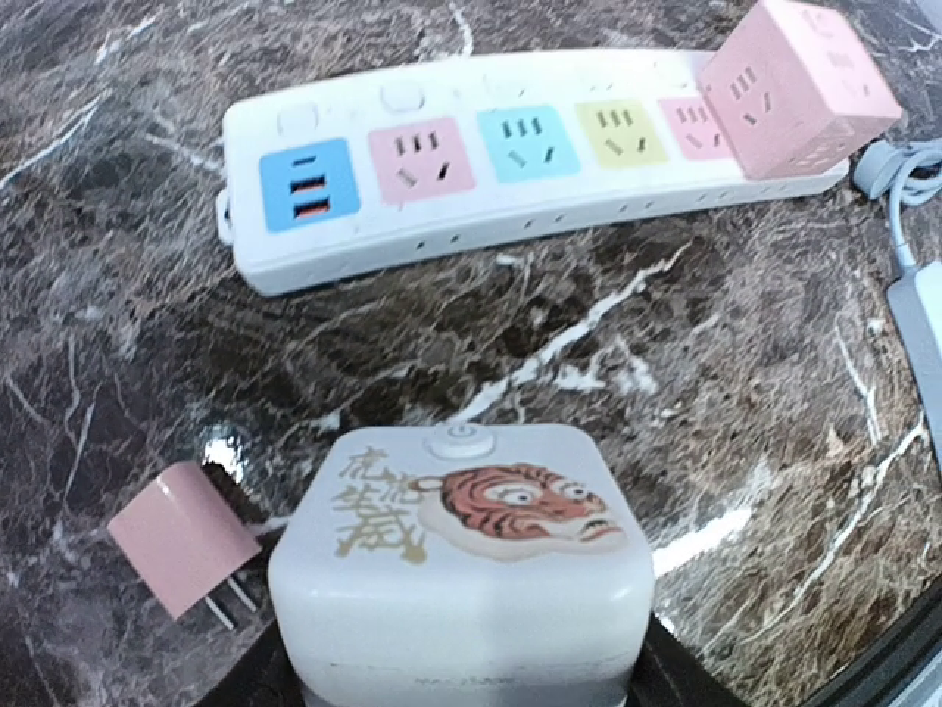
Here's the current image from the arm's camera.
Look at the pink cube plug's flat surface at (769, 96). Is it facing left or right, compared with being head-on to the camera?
Left.
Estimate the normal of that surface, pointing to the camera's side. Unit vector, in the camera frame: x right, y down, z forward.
[-0.95, 0.25, -0.17]
